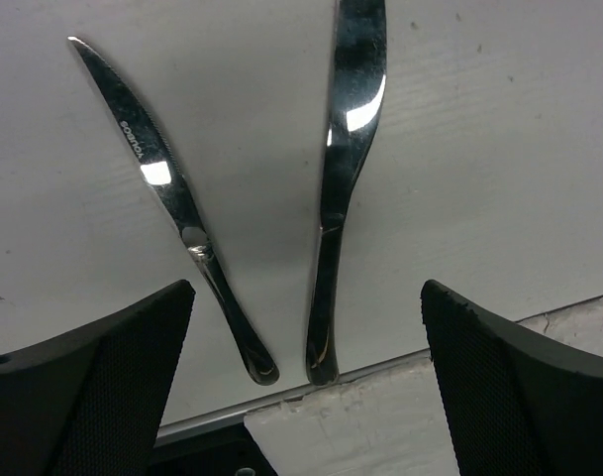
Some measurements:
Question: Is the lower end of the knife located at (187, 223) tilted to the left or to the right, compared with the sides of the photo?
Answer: Right.

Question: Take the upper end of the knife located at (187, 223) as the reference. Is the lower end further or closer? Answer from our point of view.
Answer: Further.

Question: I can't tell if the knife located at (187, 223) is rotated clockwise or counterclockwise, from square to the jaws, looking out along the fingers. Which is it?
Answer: CCW.

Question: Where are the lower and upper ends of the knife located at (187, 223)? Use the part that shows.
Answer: (271, 384) and (88, 31)

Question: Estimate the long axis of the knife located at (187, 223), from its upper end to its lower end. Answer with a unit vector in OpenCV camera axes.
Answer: (0.30, 0.83, 0.47)

